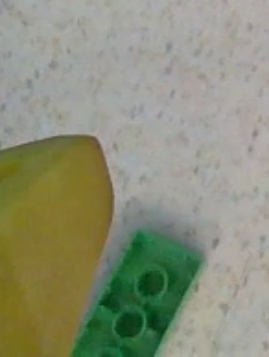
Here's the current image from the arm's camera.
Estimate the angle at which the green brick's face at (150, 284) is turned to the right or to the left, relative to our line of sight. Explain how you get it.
Normal (right, down, forward): x=-0.13, y=-0.10, z=-0.99
Result: 6° left.
